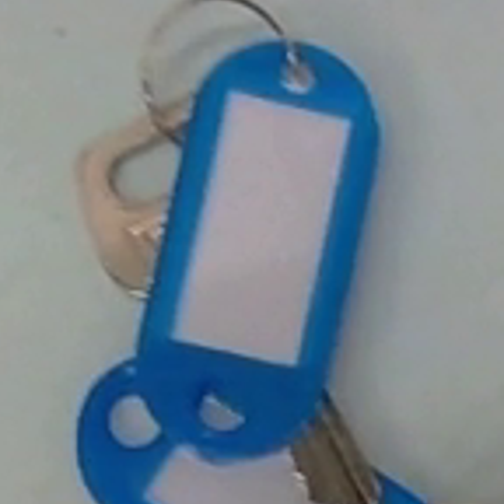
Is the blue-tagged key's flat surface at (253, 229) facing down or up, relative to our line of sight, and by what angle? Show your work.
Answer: Normal (right, down, forward): x=0.00, y=-0.37, z=-0.93
Result: up by 22 deg
